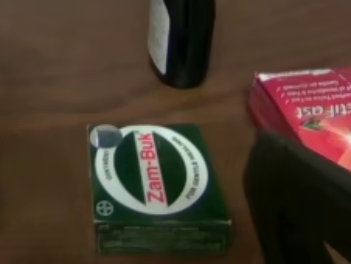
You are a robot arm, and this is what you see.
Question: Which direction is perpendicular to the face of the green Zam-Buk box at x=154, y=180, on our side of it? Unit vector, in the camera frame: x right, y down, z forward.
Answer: (0.10, -0.67, -0.74)

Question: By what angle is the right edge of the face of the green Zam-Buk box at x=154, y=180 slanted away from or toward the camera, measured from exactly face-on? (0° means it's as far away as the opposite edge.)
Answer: 6° away from the camera.

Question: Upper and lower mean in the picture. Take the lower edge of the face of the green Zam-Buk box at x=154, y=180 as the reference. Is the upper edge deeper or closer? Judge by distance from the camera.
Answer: Deeper.

